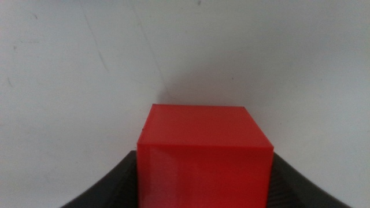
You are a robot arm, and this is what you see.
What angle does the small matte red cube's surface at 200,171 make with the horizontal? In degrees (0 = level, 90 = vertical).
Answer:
4°
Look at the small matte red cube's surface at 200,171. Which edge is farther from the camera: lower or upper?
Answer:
The lower edge
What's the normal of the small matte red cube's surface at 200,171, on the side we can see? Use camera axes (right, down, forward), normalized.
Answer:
x=0.05, y=0.26, z=-0.97
